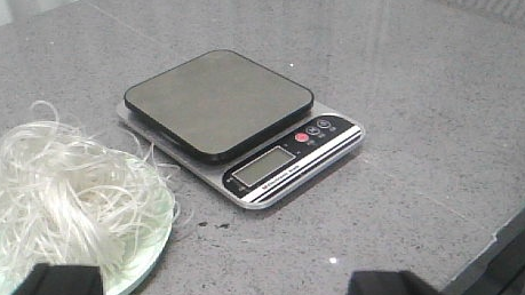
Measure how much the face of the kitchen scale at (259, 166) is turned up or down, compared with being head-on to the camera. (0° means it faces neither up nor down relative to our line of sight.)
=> 46° up
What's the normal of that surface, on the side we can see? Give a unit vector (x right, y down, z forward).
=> (0.06, -0.75, -0.66)
